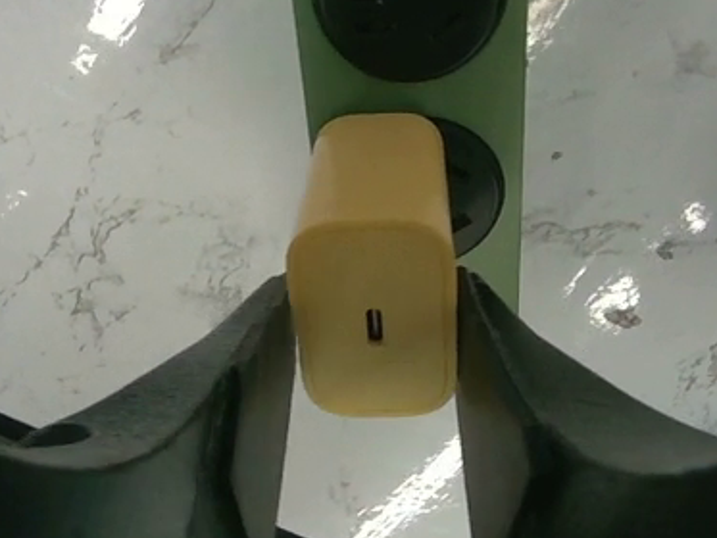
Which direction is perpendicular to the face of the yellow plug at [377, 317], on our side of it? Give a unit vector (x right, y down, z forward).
(-0.03, 0.56, -0.83)

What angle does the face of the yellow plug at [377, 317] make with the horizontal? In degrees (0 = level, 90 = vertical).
1°

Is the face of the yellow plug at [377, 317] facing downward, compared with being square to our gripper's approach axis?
no

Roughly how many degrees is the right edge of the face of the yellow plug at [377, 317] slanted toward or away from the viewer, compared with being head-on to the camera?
toward the viewer by 1°

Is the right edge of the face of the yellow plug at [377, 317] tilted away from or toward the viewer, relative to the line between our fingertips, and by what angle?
toward the viewer by 1°

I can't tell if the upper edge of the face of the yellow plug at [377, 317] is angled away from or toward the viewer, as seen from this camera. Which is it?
toward the viewer

